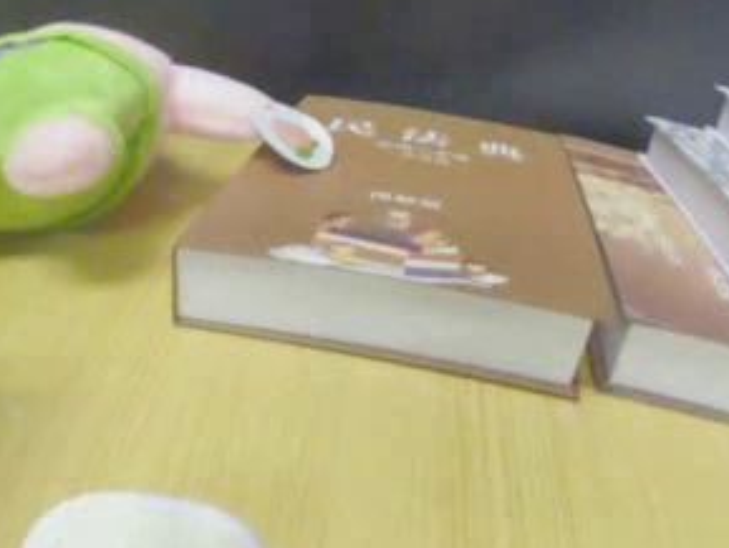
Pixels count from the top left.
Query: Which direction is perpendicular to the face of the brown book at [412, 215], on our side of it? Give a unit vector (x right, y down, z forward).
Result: x=0.10, y=-0.86, z=-0.49
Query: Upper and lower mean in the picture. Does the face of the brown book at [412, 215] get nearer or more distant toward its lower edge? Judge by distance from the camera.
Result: Nearer
